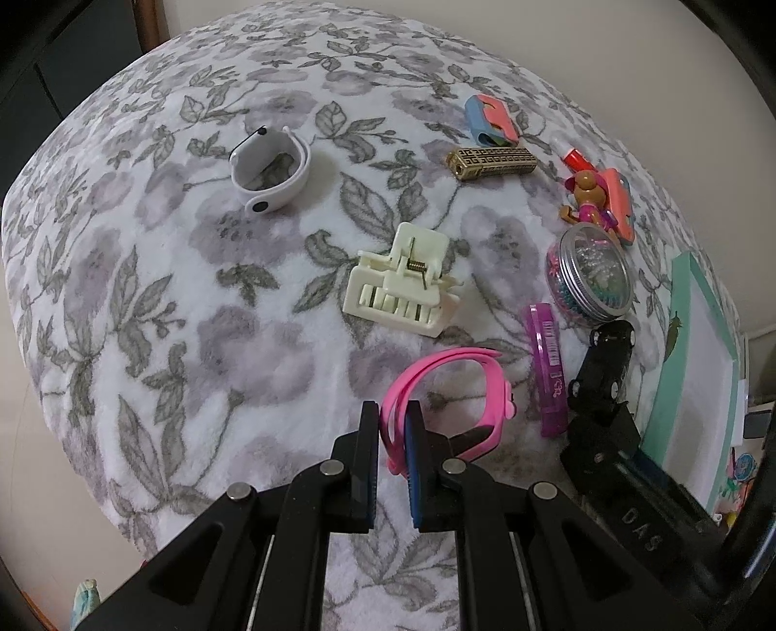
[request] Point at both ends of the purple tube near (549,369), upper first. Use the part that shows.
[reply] (537,303) and (555,436)
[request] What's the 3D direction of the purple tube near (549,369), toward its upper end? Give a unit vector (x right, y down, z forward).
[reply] (-0.10, -0.96, 0.26)
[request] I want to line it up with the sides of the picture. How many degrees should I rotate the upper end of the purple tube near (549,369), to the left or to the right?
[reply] Turn it to the right by 8°
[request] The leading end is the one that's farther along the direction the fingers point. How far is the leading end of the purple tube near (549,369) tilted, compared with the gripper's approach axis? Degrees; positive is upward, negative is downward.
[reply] 63
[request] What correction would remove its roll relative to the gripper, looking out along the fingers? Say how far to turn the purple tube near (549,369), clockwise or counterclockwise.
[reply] Turn it clockwise by 7°
